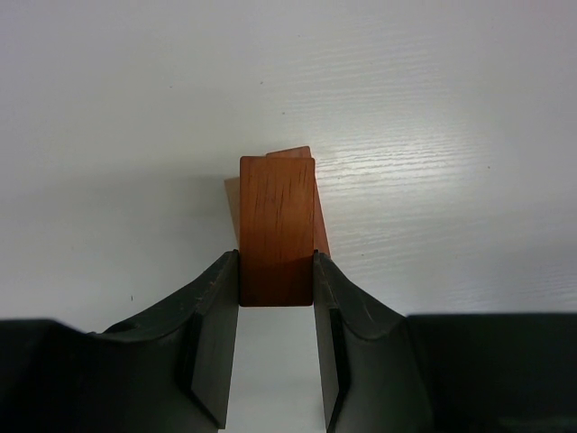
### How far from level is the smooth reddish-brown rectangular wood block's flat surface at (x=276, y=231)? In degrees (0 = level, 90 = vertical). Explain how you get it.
Normal (right, down, forward): x=0.05, y=0.05, z=-1.00
Up: x=0.02, y=0.09, z=-1.00
Result: 3 degrees

